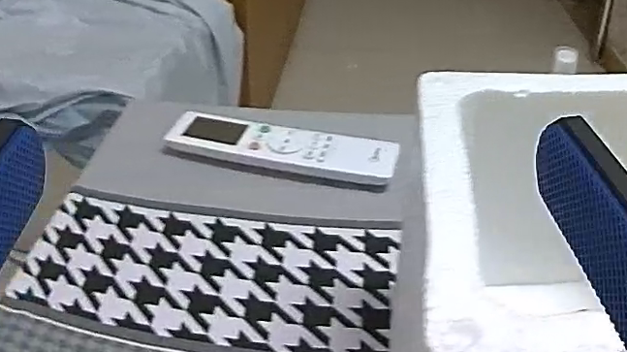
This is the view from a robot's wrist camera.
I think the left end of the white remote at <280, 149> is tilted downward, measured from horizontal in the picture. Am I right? No
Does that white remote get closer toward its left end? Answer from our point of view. No
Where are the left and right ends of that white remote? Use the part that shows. <166, 126> and <396, 167>
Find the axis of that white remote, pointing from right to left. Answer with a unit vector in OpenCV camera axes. x=-0.97, y=-0.17, z=0.16
